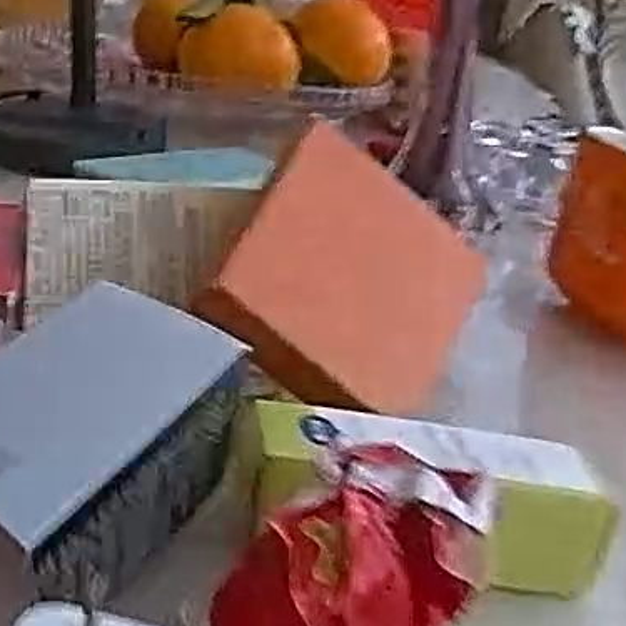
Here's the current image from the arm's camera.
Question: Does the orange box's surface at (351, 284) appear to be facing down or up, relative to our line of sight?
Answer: up

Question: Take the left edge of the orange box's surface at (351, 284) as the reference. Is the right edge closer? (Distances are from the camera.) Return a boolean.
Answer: false

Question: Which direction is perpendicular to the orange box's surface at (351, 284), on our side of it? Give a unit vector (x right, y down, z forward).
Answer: x=0.46, y=-0.28, z=-0.84

